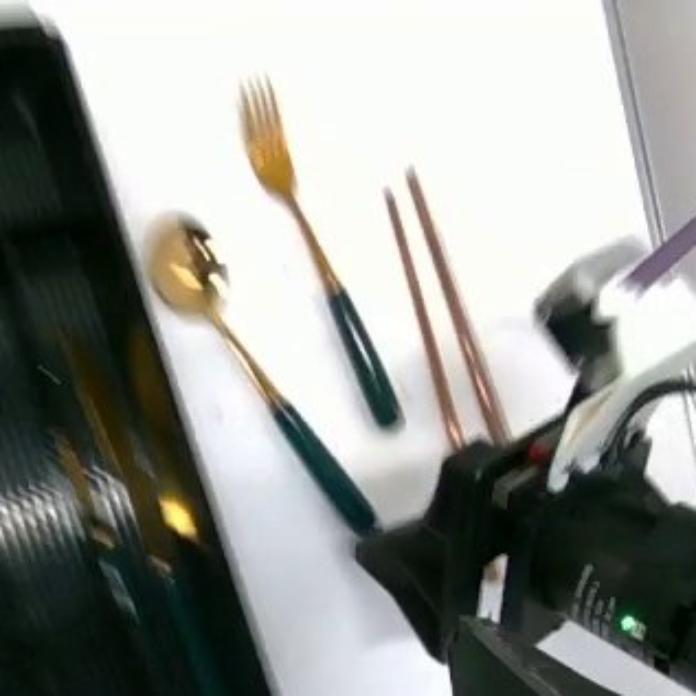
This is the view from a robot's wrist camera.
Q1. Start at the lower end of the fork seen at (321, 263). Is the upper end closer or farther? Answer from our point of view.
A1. farther

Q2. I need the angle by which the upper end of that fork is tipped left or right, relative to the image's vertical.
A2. left by 25°

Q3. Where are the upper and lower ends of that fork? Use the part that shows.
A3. (239, 86) and (395, 425)

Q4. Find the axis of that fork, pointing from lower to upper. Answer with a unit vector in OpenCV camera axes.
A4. x=-0.42, y=-0.90, z=0.08

